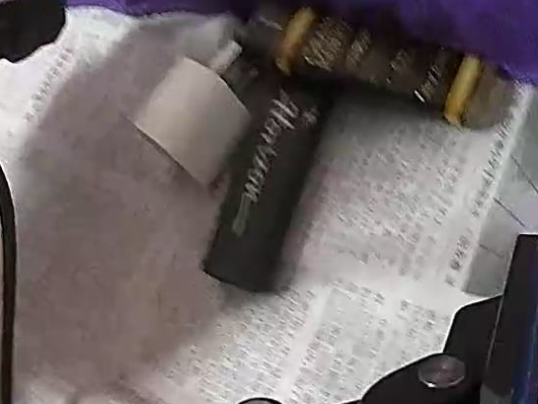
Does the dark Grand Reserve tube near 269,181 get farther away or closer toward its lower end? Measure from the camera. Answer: Closer.
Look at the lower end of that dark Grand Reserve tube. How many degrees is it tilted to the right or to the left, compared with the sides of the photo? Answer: 17 deg left.
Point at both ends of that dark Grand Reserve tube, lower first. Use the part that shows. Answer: 240,289 and 304,75
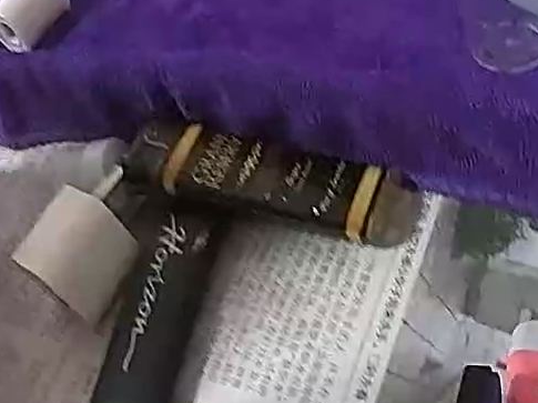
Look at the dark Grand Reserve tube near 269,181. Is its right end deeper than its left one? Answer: No.
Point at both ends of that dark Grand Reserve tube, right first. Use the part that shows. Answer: 413,211 and 126,150
